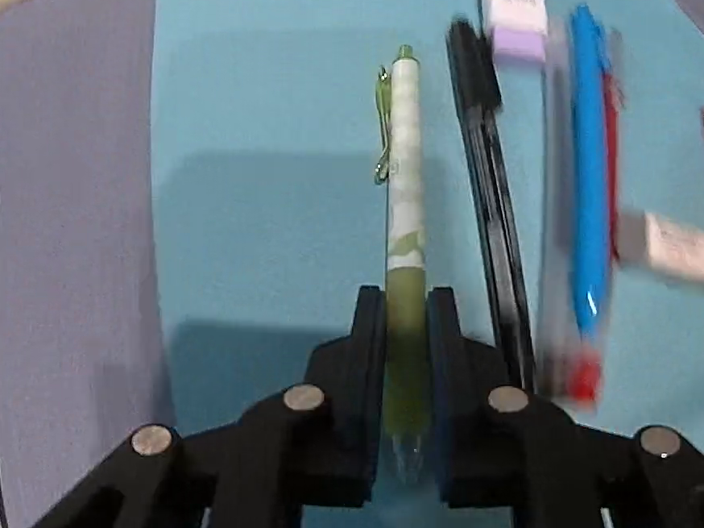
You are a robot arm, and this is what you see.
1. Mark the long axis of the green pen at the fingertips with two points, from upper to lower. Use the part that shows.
(401, 46) and (411, 480)
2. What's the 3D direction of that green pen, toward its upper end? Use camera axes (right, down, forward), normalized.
[0.03, -0.92, 0.38]
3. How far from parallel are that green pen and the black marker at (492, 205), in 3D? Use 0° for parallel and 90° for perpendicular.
4 degrees
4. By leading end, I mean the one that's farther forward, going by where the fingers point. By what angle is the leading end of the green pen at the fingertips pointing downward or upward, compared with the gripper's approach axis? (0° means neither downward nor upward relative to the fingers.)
42 degrees up
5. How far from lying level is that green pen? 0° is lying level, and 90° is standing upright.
2 degrees
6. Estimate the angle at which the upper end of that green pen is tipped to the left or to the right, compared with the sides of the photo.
1 degree left
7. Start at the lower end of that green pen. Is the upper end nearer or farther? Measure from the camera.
Farther
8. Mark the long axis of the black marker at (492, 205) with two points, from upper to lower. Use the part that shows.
(458, 18) and (519, 392)
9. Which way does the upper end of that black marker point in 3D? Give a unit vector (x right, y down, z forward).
[-0.02, -0.94, 0.34]
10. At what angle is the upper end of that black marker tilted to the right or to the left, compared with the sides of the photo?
9 degrees left
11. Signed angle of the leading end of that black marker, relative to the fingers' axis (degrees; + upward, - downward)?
45
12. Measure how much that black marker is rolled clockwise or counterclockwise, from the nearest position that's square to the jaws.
6 degrees CCW
